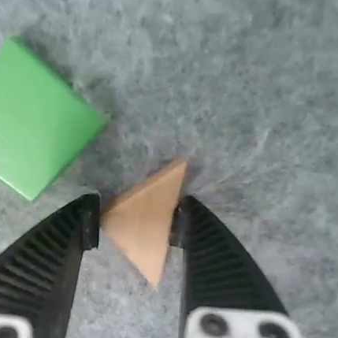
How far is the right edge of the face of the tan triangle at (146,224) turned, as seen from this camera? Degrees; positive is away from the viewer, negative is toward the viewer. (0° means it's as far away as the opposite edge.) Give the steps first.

Normal (right, down, forward): [0.08, 0.32, -0.94]
Result: 1

